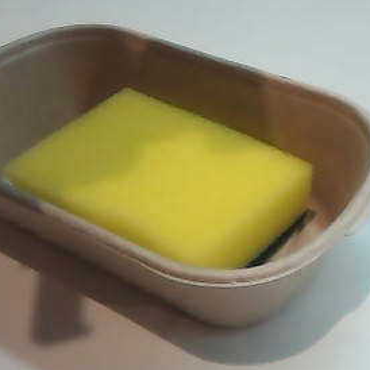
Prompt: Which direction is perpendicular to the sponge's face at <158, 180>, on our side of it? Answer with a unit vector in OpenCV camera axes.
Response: x=-0.10, y=-0.75, z=-0.66

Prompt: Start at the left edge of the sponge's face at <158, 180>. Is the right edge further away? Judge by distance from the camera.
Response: no

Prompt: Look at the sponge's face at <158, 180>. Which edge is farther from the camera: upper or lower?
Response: upper

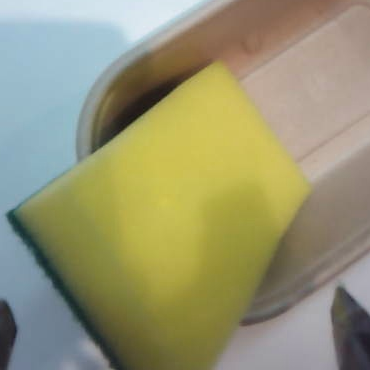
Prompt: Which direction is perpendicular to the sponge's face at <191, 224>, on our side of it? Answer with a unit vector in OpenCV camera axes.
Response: x=0.56, y=-0.28, z=-0.78

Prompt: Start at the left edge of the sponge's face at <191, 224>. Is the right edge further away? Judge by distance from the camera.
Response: yes

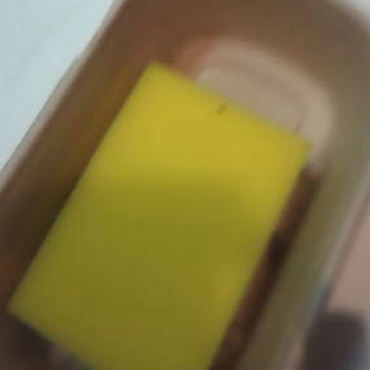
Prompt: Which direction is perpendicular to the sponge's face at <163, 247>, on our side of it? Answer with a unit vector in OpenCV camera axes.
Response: x=-0.09, y=-0.16, z=-0.98

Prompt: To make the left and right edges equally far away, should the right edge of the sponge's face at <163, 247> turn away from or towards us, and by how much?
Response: turn it away from us by 7 degrees

